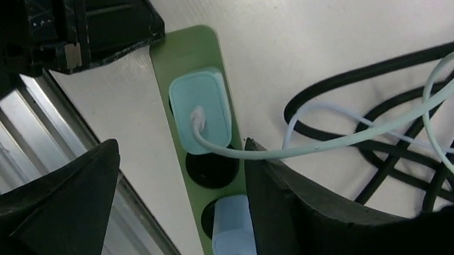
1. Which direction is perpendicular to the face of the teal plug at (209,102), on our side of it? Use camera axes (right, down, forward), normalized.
(0.04, 0.23, -0.97)
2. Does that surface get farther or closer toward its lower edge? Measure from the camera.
Farther
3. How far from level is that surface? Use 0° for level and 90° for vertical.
3°
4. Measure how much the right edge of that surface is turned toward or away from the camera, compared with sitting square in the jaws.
Toward the camera by 3°
